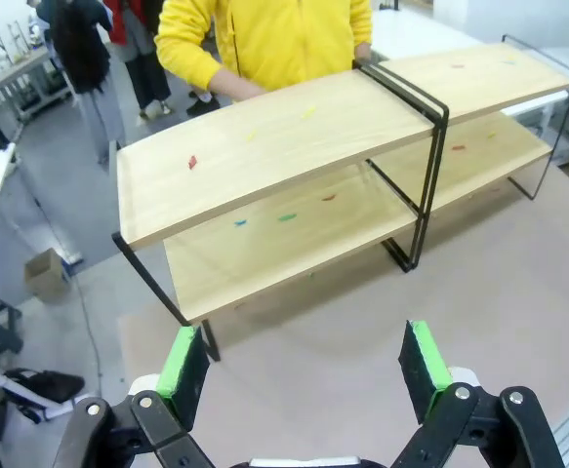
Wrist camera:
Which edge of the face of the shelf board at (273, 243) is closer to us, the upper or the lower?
Lower
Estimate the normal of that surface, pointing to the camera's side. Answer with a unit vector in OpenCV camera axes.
[-0.14, -0.63, -0.77]
